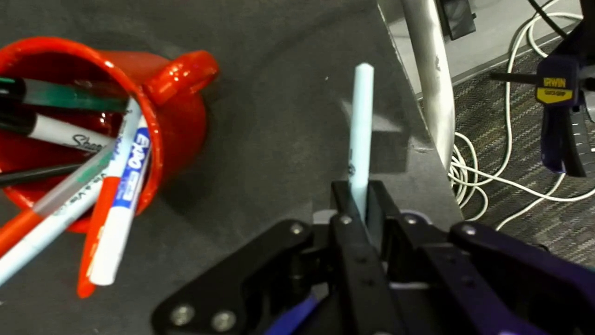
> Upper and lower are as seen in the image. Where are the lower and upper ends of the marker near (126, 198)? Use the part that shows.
(99, 285) and (151, 119)
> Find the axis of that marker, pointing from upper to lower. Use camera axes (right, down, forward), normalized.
x=-0.03, y=0.86, z=-0.51
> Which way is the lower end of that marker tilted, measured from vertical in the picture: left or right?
left
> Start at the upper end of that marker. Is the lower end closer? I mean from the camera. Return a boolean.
true
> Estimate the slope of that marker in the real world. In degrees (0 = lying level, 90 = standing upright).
48°
